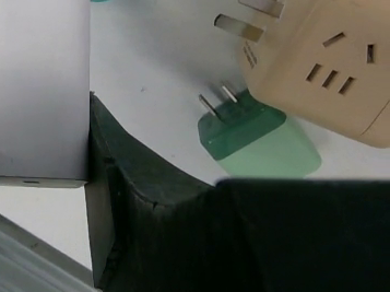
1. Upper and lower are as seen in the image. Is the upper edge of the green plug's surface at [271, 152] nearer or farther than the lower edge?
nearer
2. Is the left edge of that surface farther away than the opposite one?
no
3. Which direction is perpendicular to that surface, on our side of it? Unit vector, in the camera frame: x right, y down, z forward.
x=0.08, y=0.55, z=-0.83
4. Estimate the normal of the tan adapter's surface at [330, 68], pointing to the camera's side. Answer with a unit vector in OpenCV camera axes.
x=0.02, y=0.52, z=-0.86
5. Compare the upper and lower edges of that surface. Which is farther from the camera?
the lower edge
